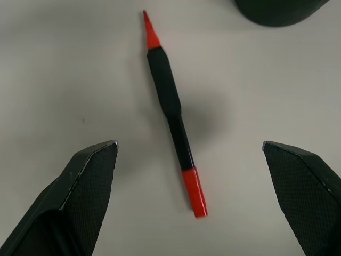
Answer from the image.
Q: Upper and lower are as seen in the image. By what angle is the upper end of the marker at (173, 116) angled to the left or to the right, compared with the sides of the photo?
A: To the left by 16 degrees.
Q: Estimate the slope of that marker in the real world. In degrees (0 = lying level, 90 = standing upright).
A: 3 degrees.
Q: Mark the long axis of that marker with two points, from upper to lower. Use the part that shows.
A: (143, 11) and (202, 217)
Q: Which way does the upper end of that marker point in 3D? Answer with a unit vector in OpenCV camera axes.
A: [-0.28, -0.96, -0.03]
